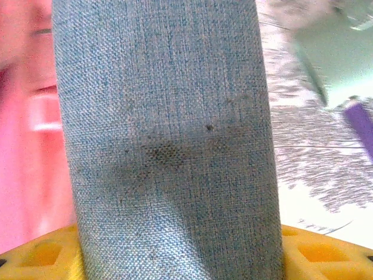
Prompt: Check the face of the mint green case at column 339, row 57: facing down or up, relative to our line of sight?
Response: up

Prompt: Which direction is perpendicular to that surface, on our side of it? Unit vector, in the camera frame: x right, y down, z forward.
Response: x=-0.26, y=-0.18, z=-0.95

